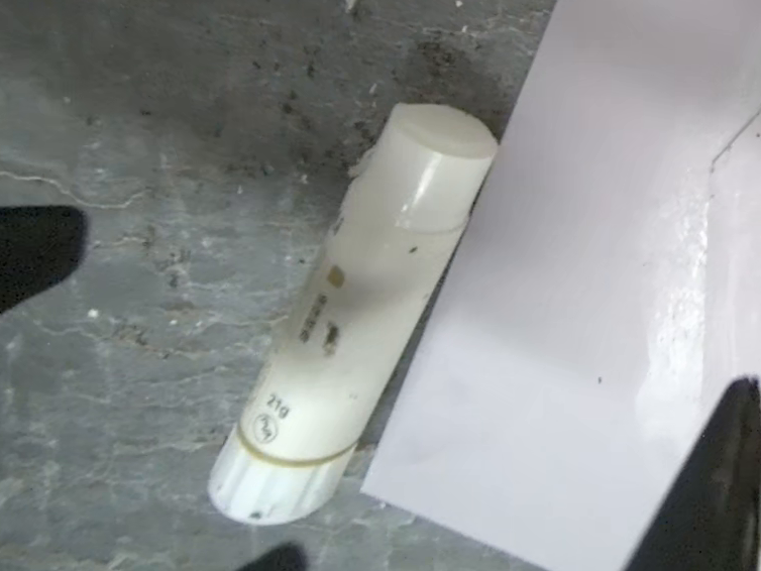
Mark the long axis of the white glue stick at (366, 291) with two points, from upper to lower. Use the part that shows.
(457, 110) and (249, 523)
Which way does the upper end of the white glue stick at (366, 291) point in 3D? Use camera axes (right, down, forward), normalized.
[0.31, -0.79, -0.53]
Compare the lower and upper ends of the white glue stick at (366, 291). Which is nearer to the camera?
The upper end
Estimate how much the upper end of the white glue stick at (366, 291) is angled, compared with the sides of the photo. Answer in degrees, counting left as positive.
-27
